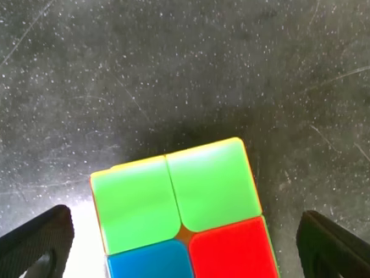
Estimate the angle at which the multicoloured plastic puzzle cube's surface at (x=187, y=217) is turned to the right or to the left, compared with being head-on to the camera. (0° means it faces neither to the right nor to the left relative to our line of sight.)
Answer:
to the right by 2°
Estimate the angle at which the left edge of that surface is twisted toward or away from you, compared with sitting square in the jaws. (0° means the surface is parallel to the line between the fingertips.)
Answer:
toward me by 2°
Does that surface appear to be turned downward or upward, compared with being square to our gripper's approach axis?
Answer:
upward
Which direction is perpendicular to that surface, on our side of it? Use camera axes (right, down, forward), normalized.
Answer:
(0.02, -0.07, -1.00)
